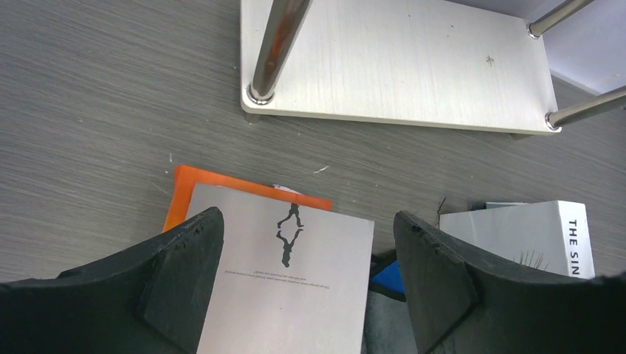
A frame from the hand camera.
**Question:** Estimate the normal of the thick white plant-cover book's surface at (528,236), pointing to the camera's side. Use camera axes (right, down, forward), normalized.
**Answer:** x=-0.94, y=-0.02, z=-0.34

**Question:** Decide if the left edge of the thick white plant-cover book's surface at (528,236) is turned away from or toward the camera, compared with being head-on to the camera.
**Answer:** Away

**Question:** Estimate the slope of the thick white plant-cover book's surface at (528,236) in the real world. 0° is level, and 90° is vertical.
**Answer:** 89°

